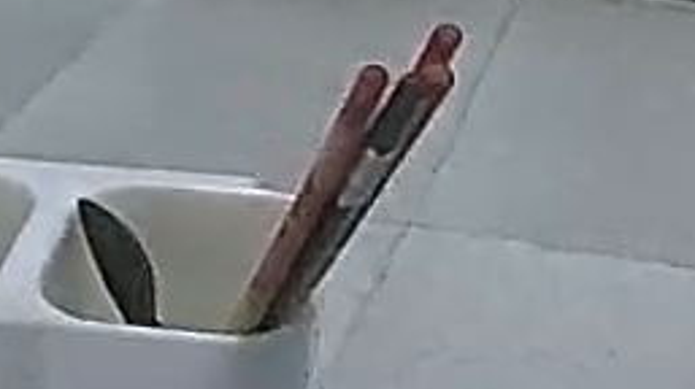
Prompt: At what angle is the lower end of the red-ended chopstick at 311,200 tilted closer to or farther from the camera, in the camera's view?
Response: farther from the camera by 50°

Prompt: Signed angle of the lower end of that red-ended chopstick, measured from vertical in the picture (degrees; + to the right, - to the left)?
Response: -29

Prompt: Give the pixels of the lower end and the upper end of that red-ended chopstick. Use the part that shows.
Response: 238,332 and 382,67

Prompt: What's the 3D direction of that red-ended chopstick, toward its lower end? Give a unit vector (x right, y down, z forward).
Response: x=-0.33, y=0.57, z=0.75

